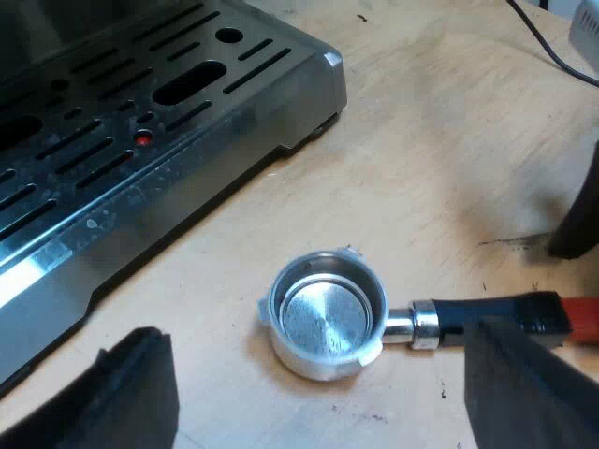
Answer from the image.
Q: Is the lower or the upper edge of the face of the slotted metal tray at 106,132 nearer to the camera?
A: The lower edge.
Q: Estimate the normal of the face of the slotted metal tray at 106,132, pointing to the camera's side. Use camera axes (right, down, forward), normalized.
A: [0.10, -0.64, -0.76]
